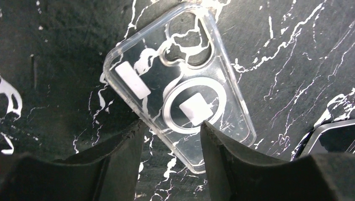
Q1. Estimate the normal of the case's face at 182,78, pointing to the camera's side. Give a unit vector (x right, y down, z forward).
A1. x=0.26, y=0.50, z=-0.83

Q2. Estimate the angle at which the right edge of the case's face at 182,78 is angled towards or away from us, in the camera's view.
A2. Away from us by 18 degrees.

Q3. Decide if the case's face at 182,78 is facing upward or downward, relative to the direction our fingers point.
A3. Upward.

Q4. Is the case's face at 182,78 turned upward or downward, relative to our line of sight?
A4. Downward.

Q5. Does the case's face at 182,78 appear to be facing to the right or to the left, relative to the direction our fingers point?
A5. To the right.

